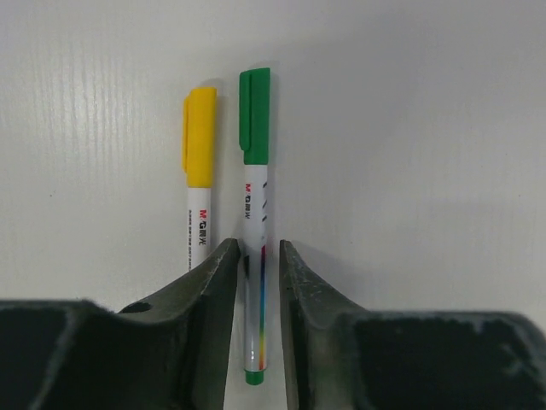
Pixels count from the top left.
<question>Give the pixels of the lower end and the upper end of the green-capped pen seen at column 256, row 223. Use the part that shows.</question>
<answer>column 257, row 384 and column 255, row 68</answer>
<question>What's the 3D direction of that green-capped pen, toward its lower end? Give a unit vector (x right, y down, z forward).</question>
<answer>(0.00, 1.00, 0.10)</answer>
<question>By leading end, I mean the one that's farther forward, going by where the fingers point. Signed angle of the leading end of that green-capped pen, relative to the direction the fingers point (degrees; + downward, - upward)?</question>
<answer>-46</answer>
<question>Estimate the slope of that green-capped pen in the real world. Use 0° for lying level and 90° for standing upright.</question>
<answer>1 degree.</answer>
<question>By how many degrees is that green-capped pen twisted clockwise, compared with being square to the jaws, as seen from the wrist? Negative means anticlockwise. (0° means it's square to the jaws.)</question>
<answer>0</answer>
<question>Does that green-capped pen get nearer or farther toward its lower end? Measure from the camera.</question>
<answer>Farther.</answer>
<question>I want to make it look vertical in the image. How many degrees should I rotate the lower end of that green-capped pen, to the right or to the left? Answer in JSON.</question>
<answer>{"turn": "none", "degrees": 0}</answer>
